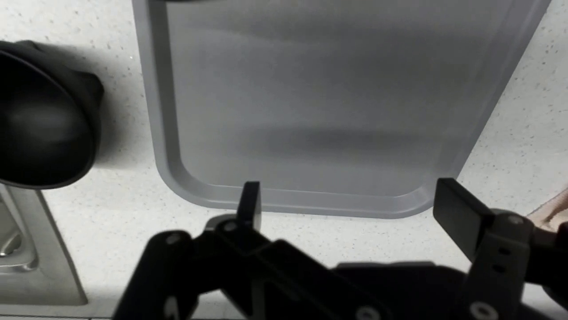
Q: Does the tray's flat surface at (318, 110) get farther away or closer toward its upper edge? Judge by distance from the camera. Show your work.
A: Normal (right, down, forward): [0.01, 0.58, -0.81]
Result: closer
